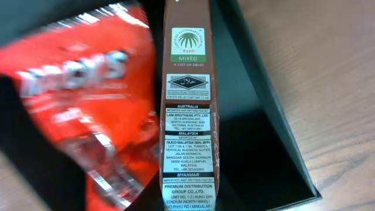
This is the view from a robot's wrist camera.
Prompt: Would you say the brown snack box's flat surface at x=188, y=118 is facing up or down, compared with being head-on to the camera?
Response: up

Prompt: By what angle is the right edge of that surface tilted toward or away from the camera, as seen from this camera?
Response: toward by 1 deg

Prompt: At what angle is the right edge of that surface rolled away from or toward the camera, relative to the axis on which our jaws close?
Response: toward by 1 deg

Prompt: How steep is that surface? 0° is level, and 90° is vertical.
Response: 37 deg

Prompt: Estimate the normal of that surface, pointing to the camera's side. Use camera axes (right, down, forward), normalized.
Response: x=-0.02, y=-0.33, z=-0.94

